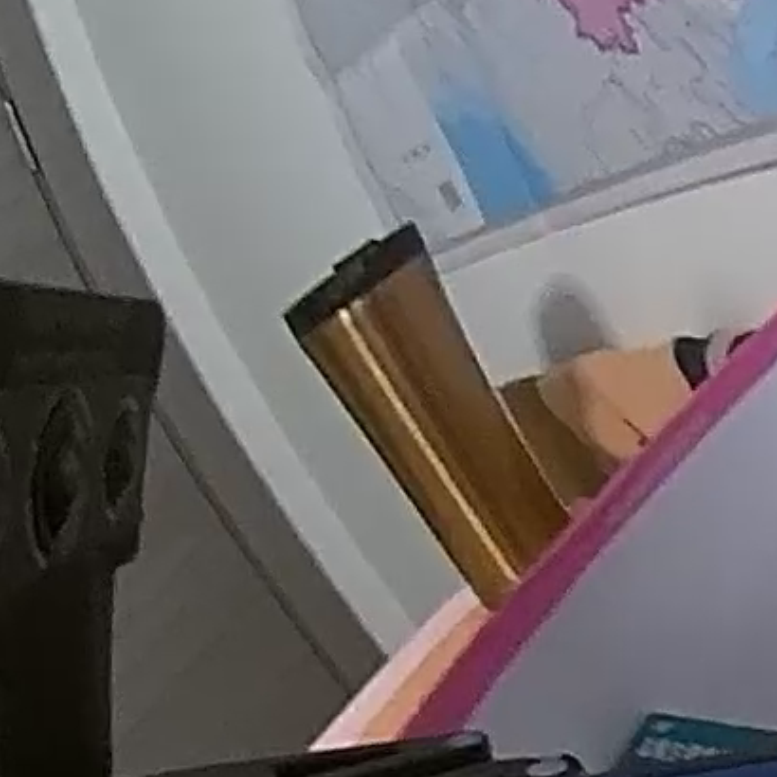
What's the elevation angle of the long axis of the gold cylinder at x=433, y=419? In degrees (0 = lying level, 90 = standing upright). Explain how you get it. Ends: upper x=345, y=258; lower x=531, y=575
Axis, lower to upper (right, down, forward): [-0.54, -0.82, -0.21]
Up: [-0.59, -0.79, -0.16]
Result: 86°
